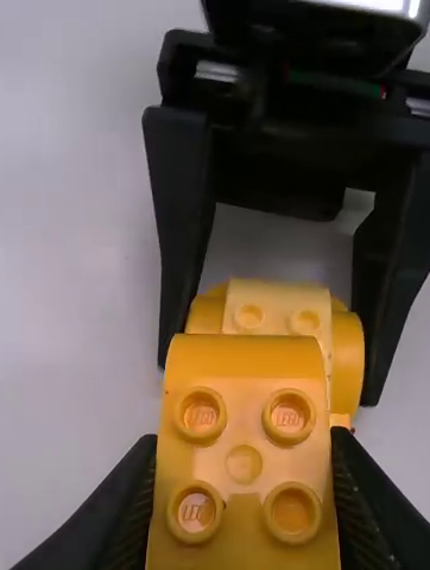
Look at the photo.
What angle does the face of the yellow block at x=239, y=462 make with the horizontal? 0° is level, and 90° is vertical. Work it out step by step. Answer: Normal (right, down, forward): x=-0.04, y=-0.51, z=-0.86
Up: x=-0.01, y=-0.53, z=-0.85
Result: 2°.
